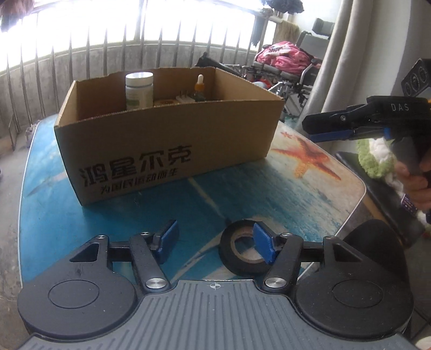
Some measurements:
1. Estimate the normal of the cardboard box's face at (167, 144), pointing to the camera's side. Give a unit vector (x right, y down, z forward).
[0.50, 0.67, -0.55]
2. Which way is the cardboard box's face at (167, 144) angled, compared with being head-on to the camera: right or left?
Right
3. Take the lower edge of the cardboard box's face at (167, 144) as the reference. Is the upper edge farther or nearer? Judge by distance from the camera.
Nearer
